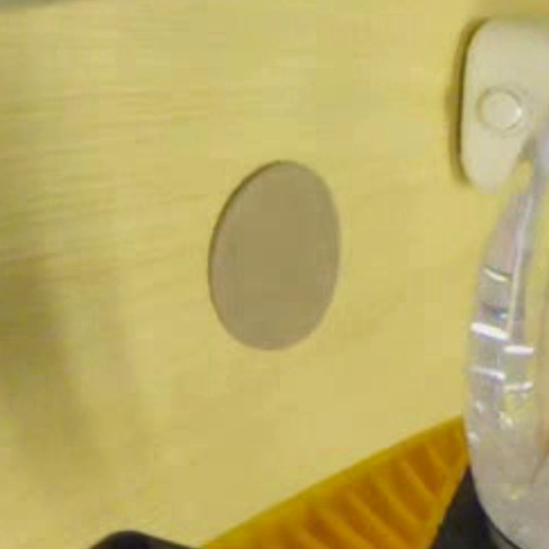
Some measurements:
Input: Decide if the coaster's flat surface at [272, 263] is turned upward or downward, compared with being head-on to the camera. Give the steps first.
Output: Normal (right, down, forward): (0.76, 0.19, -0.62)
Result: downward
